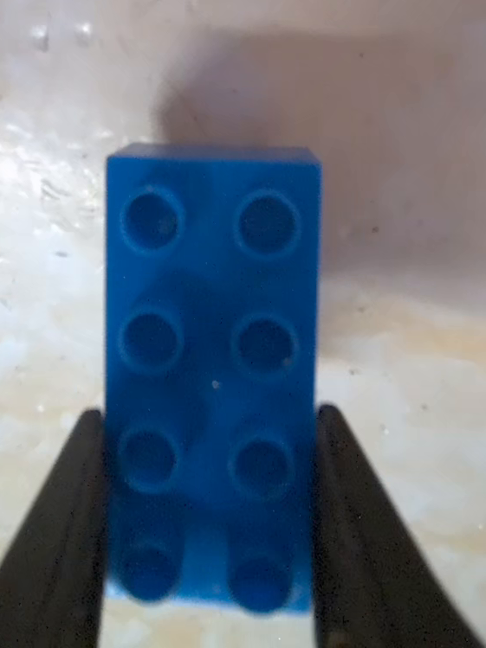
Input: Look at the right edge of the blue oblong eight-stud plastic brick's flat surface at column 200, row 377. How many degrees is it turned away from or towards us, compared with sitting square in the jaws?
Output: 5° towards us
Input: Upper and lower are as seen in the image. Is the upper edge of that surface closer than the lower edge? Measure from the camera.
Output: yes
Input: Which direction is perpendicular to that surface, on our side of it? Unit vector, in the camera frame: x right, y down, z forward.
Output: x=-0.01, y=0.35, z=-0.94
